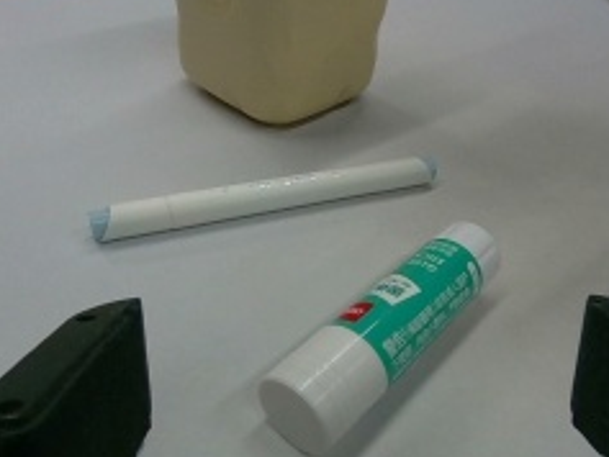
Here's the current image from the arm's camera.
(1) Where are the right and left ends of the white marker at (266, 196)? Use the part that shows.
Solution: (435, 168) and (91, 227)
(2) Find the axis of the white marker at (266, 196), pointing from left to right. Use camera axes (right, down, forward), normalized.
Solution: [0.92, -0.18, 0.35]
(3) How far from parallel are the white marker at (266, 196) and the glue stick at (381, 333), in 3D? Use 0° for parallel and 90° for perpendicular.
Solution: 25 degrees
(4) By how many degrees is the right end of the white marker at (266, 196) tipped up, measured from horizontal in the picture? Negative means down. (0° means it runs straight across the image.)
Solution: 10
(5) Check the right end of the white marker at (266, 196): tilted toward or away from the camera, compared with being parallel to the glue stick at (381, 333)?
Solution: toward
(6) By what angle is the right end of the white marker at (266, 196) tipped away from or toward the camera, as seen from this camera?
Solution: 19 degrees away
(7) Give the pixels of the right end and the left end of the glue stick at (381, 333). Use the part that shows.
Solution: (489, 234) and (275, 430)
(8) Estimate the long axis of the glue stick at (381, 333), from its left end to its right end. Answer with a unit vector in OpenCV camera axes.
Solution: [0.67, -0.44, 0.60]
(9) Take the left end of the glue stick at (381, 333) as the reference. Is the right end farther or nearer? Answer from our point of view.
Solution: farther
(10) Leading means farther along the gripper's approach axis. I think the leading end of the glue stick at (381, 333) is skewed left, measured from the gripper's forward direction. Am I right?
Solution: no
